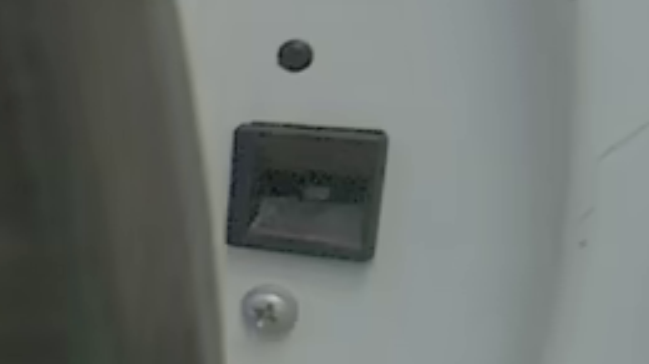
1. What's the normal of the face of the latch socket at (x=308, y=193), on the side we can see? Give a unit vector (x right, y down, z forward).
(-0.35, 0.34, -0.87)
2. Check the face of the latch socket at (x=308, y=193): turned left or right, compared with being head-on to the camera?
left
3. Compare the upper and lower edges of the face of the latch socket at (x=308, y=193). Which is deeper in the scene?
the lower edge
